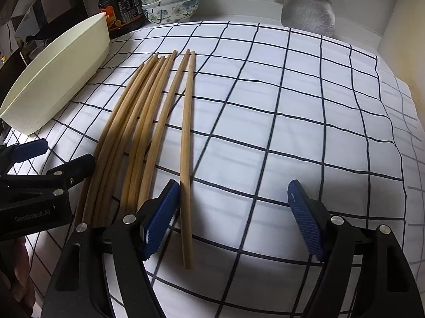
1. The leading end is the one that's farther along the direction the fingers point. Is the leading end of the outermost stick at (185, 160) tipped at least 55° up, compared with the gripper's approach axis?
no
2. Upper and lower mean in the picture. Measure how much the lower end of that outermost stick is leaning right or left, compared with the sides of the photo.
1° left
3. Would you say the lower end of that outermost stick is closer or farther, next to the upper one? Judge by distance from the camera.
closer
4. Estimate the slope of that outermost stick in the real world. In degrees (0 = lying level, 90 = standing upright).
0°
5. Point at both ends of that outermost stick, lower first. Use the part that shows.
(190, 269) and (193, 51)
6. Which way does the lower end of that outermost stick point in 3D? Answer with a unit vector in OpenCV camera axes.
(0.05, 0.89, -0.46)
